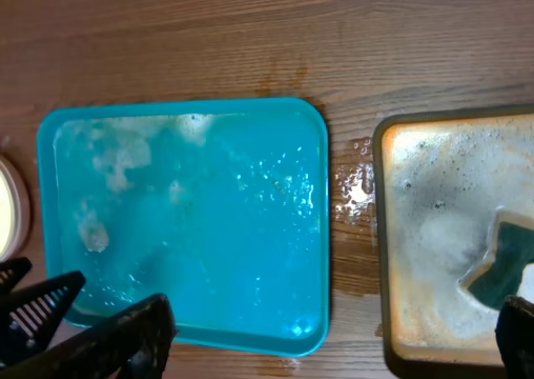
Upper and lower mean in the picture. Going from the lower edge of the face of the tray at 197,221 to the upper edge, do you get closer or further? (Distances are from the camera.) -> Closer
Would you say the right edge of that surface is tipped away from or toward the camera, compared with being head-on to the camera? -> Toward the camera
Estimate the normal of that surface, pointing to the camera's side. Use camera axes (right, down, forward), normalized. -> x=-0.41, y=0.08, z=-0.91
